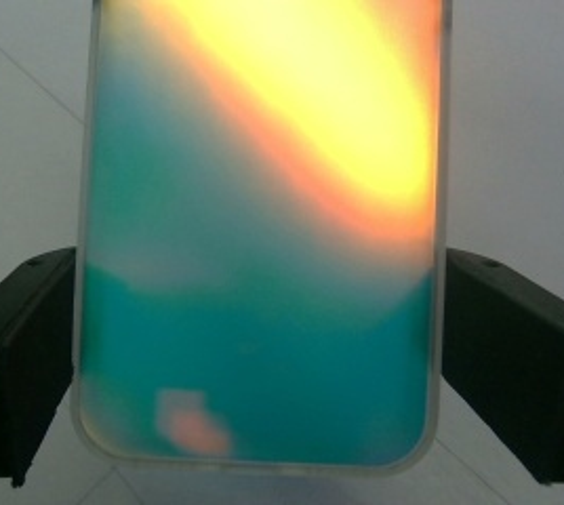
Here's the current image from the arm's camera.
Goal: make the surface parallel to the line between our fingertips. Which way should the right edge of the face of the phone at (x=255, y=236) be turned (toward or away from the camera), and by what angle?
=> Turn it 4 degrees away from the camera.
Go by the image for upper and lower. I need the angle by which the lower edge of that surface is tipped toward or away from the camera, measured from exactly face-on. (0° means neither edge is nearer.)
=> 2 degrees toward the camera.
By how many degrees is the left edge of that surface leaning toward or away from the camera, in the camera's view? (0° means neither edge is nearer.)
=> 2 degrees toward the camera.
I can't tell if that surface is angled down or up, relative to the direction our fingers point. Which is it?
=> Up.
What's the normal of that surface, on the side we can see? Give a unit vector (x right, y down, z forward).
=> (0.09, 0.00, -1.00)
